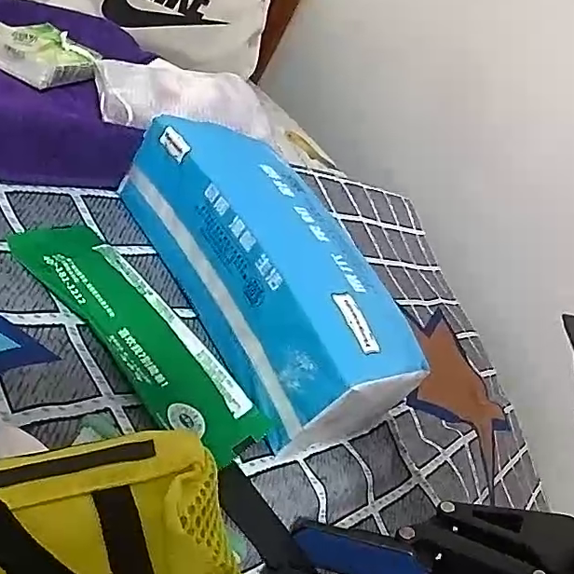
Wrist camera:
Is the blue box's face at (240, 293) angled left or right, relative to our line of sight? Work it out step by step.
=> Normal (right, down, forward): (-0.61, 0.02, -0.79)
Result: left
